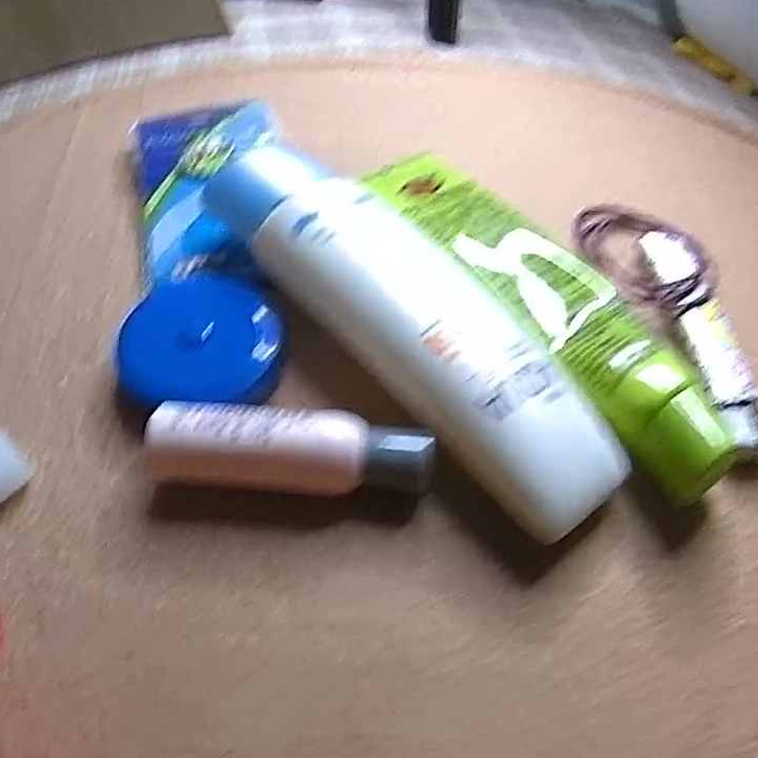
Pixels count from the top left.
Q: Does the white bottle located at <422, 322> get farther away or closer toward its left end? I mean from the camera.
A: Farther away
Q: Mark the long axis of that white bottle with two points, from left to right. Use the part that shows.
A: <225, 160> and <585, 518>
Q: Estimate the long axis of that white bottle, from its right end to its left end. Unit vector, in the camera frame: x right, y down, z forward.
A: x=-0.63, y=-0.69, z=0.36
